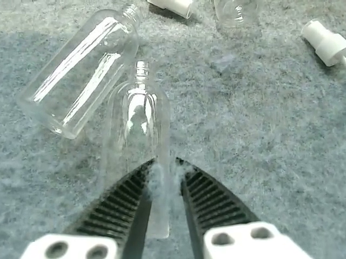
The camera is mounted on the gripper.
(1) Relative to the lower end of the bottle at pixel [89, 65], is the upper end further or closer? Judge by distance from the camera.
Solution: further
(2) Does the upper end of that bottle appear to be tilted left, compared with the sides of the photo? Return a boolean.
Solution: false
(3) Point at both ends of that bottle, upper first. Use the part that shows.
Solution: [135, 5] and [43, 125]
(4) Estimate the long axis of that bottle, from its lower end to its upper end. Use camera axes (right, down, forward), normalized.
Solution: [0.42, -0.82, 0.37]
